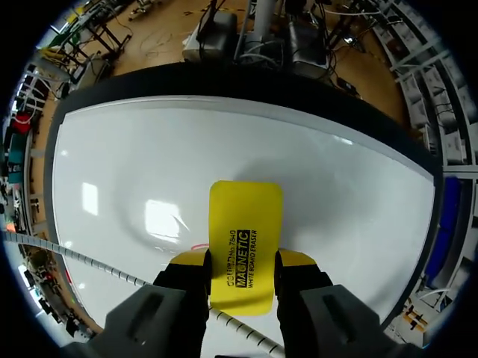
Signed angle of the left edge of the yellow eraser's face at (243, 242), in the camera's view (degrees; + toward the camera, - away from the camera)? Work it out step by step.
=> Normal (right, down, forward): x=0.02, y=-0.16, z=-0.99
Result: 3
